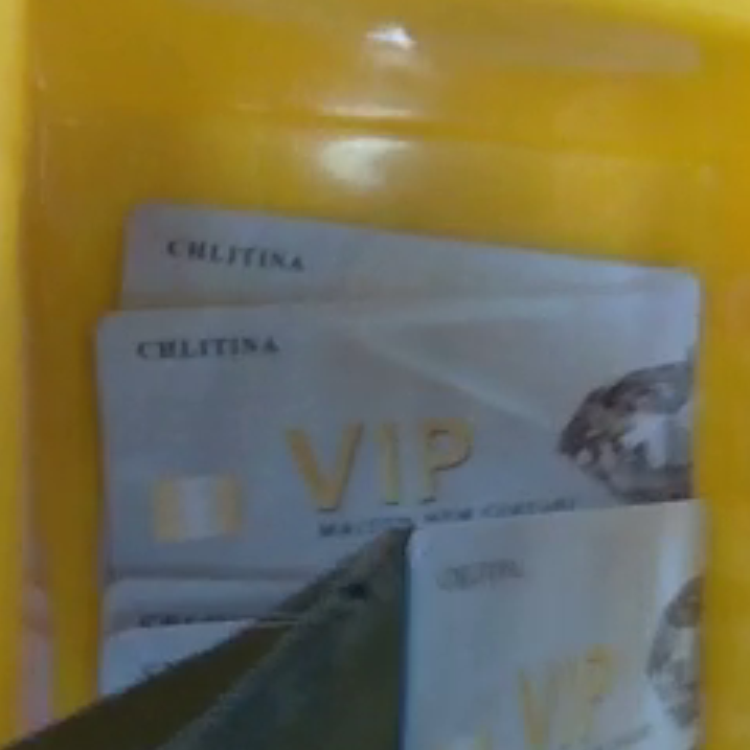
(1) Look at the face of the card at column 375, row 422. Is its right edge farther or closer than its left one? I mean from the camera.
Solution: farther
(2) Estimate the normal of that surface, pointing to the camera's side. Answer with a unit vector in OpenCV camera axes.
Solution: [0.23, -0.04, -0.97]
